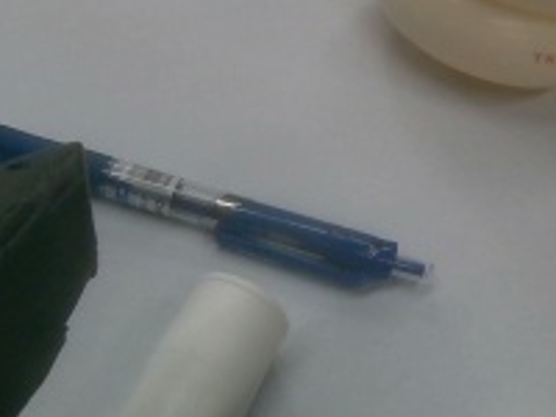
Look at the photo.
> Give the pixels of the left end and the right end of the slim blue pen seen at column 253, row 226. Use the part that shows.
column 80, row 168 and column 424, row 283
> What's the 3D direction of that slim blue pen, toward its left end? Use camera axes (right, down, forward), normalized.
x=-0.95, y=-0.31, z=0.09
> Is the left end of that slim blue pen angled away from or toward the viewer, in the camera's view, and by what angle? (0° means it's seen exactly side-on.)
Away by 8°
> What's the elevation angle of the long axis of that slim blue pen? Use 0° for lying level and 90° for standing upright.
0°
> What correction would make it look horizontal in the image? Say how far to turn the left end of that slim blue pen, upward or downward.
Turn it down by 19°
